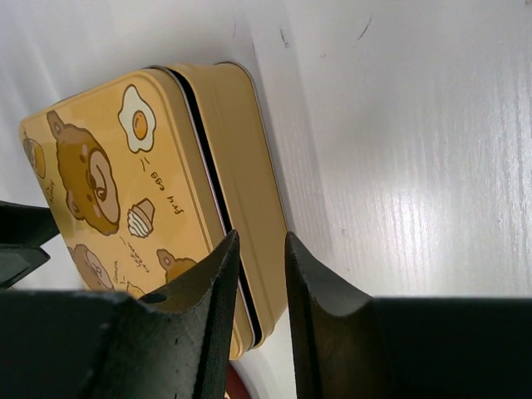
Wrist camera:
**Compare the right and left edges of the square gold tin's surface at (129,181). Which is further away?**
the left edge

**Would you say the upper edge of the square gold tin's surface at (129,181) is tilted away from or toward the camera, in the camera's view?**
toward the camera

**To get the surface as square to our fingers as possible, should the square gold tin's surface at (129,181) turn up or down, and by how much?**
turn it 25 degrees down

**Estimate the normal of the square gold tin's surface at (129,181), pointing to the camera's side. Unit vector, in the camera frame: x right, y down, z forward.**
(-0.52, 0.35, -0.78)

